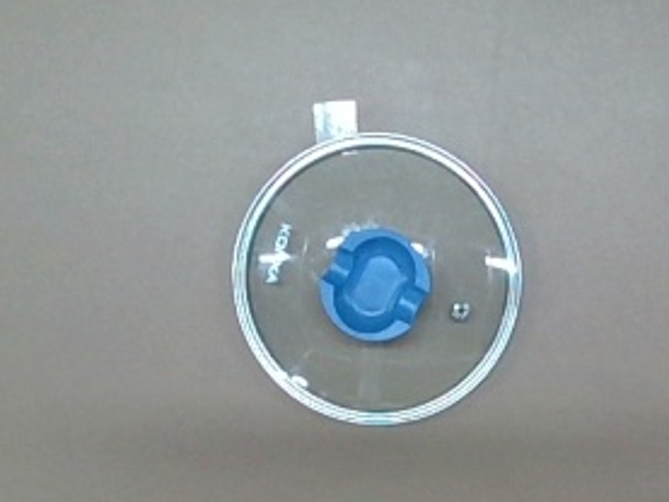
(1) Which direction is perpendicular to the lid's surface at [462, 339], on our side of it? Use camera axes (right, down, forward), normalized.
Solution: (-0.08, 0.02, -1.00)
